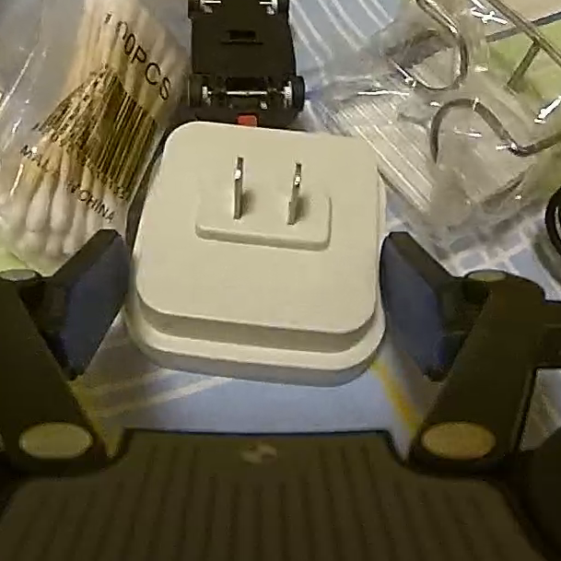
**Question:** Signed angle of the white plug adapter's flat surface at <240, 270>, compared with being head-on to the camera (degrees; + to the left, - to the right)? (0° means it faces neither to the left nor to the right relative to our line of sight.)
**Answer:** -2

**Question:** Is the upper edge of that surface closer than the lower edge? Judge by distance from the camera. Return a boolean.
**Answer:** False

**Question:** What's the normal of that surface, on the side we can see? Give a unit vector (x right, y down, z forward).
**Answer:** x=0.08, y=-0.32, z=-0.94

